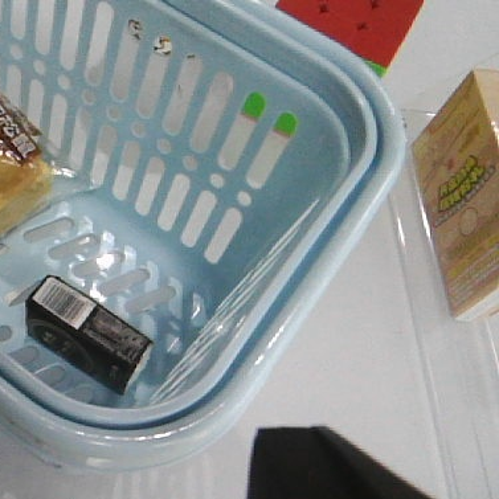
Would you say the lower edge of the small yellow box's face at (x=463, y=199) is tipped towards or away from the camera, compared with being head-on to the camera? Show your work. Normal (right, down, forward): x=-0.94, y=-0.11, z=-0.32
Result: Towards.
